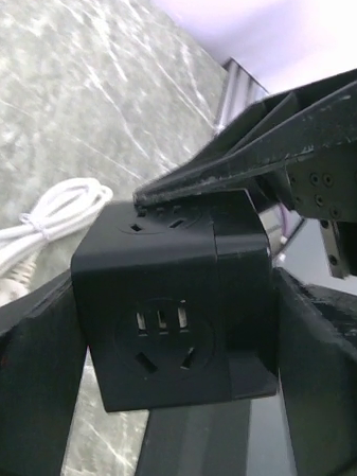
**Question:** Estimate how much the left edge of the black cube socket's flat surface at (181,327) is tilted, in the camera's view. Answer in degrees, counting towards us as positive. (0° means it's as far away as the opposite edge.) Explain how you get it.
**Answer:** Normal (right, down, forward): (-0.04, 0.31, -0.95)
Result: -2

